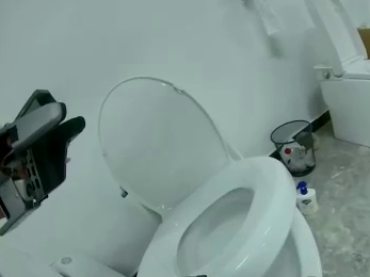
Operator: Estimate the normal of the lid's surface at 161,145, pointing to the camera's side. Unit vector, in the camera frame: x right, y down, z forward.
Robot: x=0.01, y=-0.03, z=-1.00
